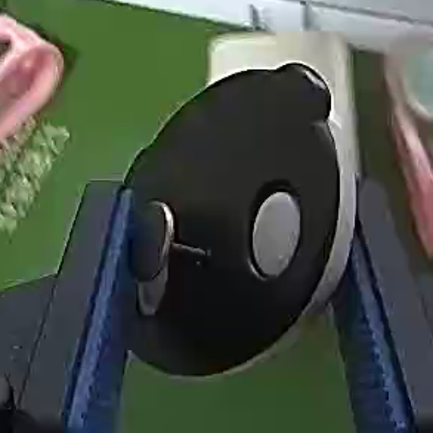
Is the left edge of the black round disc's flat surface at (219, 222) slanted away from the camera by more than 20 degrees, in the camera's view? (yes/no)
yes
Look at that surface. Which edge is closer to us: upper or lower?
the lower edge
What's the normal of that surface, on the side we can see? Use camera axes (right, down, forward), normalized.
x=-0.68, y=-0.21, z=-0.71
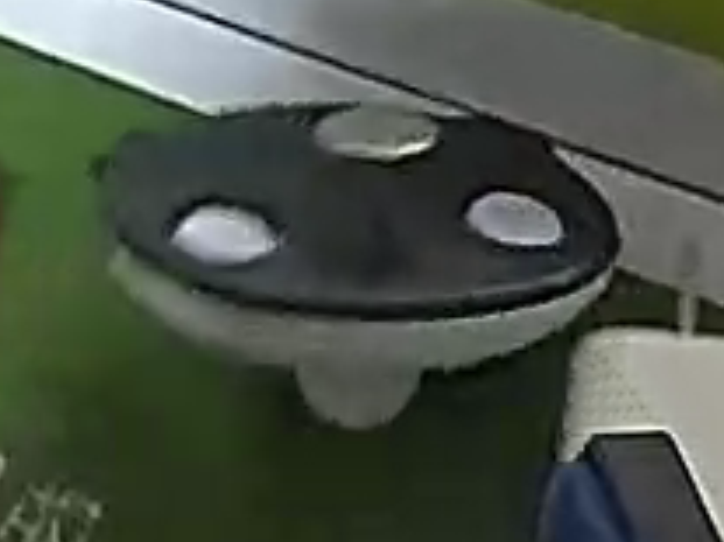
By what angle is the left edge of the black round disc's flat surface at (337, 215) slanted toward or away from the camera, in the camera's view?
away from the camera by 5 degrees
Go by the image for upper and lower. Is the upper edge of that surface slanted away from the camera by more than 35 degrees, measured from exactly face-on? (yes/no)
yes
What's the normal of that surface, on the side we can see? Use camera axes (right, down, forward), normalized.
x=-0.04, y=-0.79, z=-0.61
